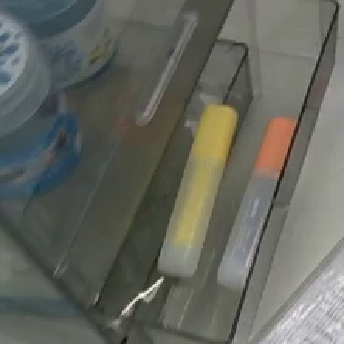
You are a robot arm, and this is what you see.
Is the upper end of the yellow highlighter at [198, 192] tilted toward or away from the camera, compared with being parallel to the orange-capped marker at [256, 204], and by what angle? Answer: 1° away from the camera.
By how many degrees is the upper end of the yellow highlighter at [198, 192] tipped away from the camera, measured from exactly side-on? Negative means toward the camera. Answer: 27
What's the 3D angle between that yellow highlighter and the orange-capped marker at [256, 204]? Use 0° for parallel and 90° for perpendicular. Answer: 3°.
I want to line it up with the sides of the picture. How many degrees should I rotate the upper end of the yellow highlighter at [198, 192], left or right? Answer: Turn it 17° left.
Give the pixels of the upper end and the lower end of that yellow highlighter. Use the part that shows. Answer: [224, 105] and [173, 276]
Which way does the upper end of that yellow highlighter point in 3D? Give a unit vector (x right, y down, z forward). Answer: [0.28, -0.84, 0.46]
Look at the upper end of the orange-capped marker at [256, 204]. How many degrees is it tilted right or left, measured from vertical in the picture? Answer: 18° right.
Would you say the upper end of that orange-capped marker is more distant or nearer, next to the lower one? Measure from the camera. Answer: More distant.
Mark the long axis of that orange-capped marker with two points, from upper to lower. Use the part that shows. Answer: [284, 115] and [229, 289]
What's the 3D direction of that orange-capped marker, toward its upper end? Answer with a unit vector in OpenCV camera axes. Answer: [0.33, -0.83, 0.44]
